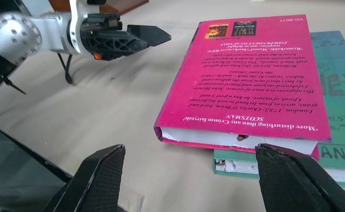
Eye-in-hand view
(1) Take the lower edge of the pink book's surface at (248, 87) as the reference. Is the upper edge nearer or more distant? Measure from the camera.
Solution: More distant.
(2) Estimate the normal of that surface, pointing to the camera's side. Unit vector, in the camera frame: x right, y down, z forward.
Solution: [-0.21, -0.71, -0.68]
